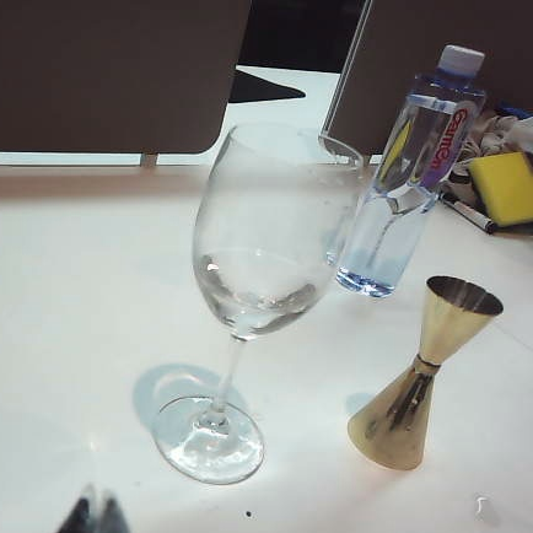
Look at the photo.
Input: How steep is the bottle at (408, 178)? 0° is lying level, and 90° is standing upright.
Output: 90°.
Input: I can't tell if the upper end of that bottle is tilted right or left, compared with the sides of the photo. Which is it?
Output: Right.
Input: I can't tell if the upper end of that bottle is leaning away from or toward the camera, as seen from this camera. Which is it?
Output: Toward.
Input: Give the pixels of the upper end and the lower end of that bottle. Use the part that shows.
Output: (464, 47) and (359, 292)
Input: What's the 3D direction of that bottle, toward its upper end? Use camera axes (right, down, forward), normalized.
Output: (0.26, -0.85, -0.46)
